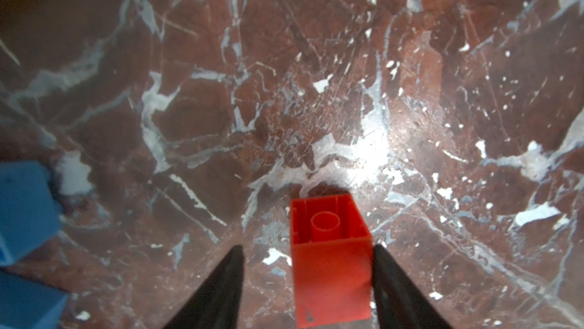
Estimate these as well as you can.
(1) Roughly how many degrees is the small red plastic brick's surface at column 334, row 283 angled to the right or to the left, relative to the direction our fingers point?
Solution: Right by 5°.
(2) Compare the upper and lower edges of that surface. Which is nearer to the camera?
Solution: Upper.
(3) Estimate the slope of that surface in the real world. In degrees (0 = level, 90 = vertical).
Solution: 1°.
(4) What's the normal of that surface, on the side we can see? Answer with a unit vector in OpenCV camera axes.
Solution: [0.02, 0.37, -0.93]
